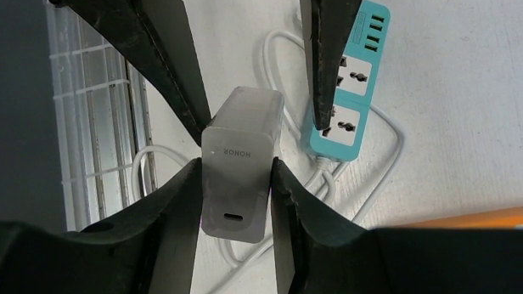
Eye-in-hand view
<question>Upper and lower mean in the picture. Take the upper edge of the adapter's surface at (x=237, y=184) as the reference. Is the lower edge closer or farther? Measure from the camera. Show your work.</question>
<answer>Normal (right, down, forward): (-0.11, 0.42, -0.90)
Result: farther</answer>
